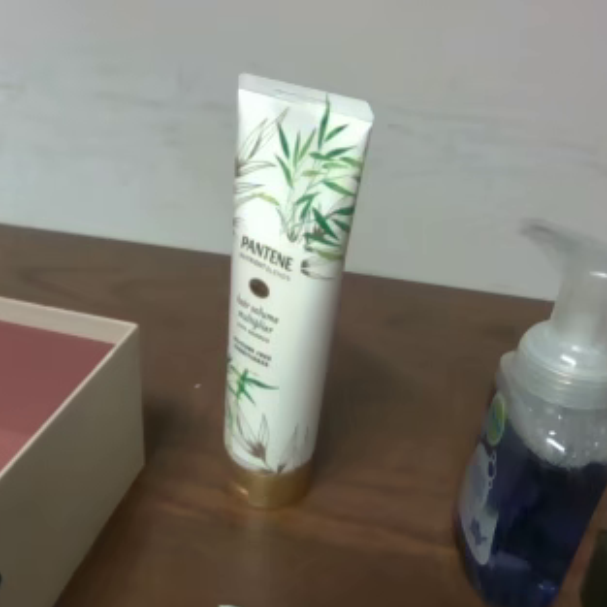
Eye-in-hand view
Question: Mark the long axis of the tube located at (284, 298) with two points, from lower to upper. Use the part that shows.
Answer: (262, 506) and (307, 81)

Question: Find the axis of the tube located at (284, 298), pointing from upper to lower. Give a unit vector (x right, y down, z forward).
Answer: [-0.11, 0.91, 0.40]

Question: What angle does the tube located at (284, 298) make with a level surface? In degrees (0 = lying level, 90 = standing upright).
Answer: 87 degrees

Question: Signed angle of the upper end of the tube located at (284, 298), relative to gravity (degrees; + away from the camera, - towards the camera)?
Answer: 3

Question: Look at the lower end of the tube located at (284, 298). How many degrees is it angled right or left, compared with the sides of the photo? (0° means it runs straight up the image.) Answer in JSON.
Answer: {"direction": "left", "degrees": 6}

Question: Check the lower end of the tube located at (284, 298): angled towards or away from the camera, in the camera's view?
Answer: away

